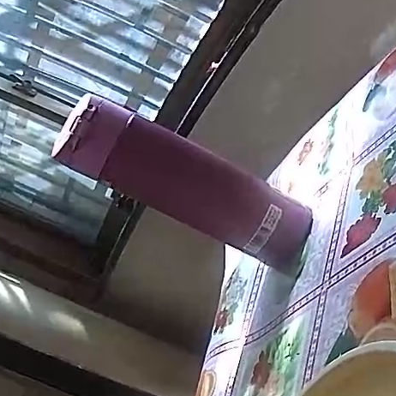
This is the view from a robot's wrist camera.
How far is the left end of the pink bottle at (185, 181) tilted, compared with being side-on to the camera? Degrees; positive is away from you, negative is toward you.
-5
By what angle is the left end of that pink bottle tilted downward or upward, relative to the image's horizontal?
29 degrees upward
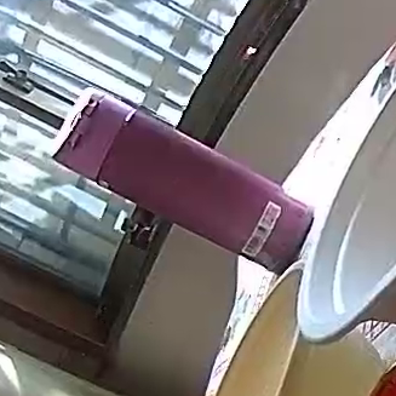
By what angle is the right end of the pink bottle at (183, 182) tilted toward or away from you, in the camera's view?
0 degrees
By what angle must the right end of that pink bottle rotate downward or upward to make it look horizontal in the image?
Turn it 29 degrees upward
